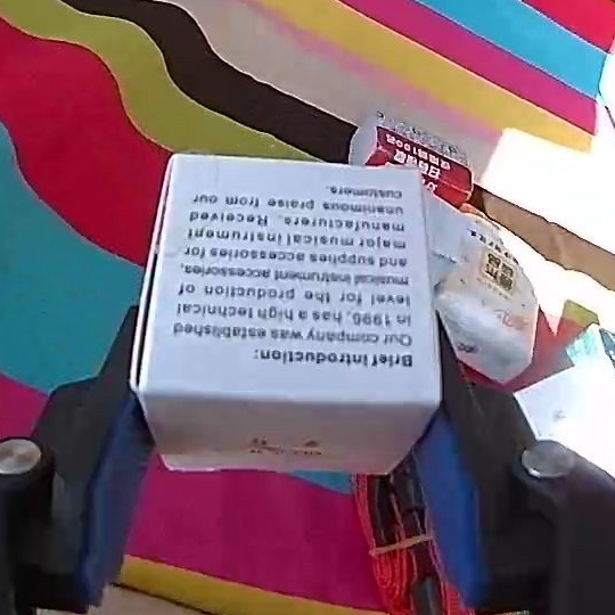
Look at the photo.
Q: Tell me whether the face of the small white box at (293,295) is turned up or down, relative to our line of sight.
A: Up.
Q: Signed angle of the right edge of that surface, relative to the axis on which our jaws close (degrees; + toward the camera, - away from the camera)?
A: 0
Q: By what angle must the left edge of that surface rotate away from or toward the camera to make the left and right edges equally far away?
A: Turn it away from the camera by 2°.
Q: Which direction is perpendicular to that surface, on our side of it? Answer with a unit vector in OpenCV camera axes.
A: [0.04, -0.41, -0.91]
